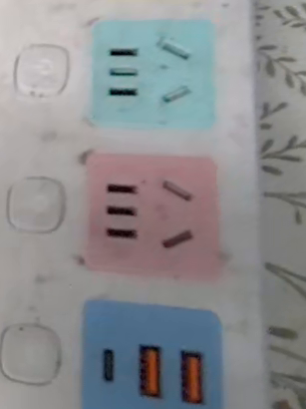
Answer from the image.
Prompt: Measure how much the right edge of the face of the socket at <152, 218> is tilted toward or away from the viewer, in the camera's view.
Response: 12° away from the viewer

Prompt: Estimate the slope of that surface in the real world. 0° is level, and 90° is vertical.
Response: 0°

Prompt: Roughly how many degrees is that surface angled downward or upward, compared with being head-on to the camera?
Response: 15° upward

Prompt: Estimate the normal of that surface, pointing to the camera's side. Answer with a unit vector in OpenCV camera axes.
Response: [0.21, -0.27, -0.94]

